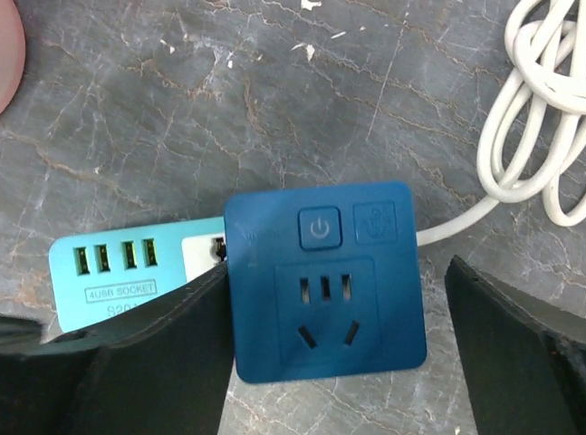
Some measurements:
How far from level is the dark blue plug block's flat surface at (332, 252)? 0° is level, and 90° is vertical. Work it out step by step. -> Normal (right, down, forward): x=-0.11, y=-0.01, z=-0.99
Up: x=-0.12, y=0.04, z=-0.99
Result: 3 degrees.
